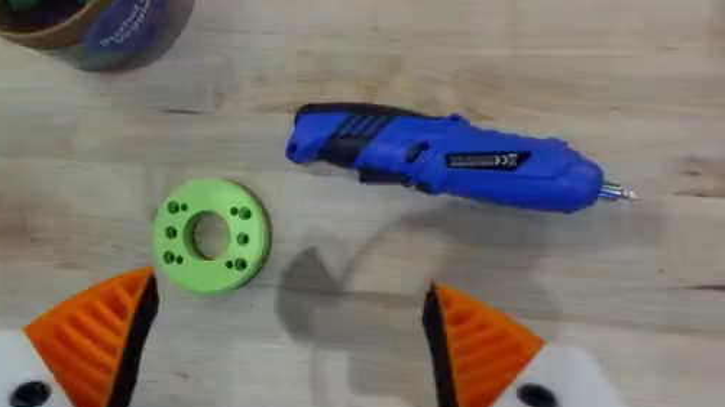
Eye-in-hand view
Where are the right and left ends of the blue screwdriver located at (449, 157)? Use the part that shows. (637, 195) and (291, 126)
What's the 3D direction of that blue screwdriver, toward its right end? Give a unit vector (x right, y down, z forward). x=0.96, y=0.23, z=-0.12
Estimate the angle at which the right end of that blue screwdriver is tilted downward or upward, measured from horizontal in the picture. Down by 11 degrees
